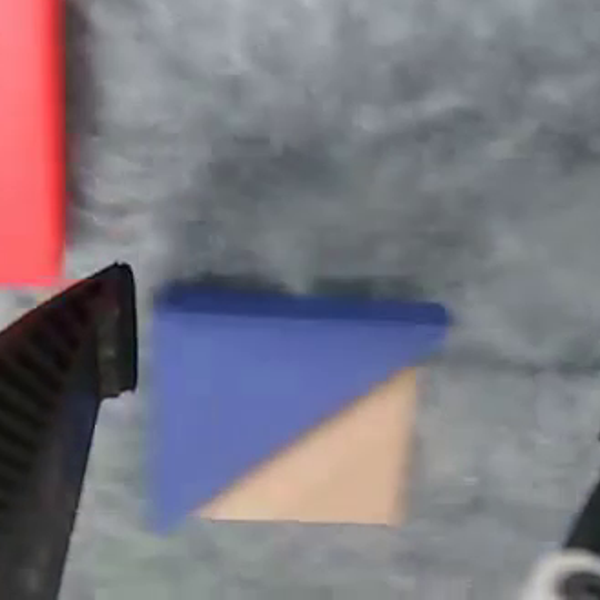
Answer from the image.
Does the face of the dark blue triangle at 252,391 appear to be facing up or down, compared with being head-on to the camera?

down

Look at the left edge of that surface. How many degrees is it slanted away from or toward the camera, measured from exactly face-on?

4 degrees toward the camera

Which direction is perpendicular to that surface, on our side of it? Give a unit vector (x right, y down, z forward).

x=0.10, y=0.59, z=-0.80

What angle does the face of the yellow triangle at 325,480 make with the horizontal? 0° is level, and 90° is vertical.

1 degree

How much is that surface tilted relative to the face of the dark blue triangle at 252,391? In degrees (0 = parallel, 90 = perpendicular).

1 degree

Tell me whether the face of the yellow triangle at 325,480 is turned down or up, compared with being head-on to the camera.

down

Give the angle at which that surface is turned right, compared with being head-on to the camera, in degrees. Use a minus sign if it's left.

8

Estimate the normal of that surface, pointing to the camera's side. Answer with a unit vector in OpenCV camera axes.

x=0.08, y=0.59, z=-0.80

